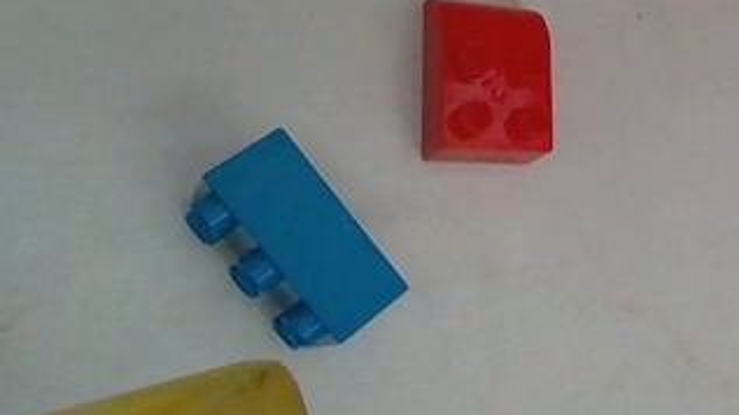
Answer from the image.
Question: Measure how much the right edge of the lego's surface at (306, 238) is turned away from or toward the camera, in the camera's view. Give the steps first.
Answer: Normal (right, down, forward): [0.20, -0.13, -0.97]
Result: 9° away from the camera

